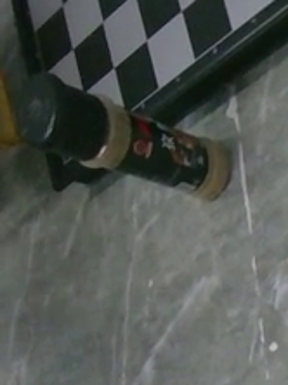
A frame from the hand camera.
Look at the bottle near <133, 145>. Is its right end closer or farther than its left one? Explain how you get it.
Ends: right <229, 176>; left <18, 107>
Axis, left to right (right, down, forward): [0.83, 0.18, 0.54]
Result: Farther.
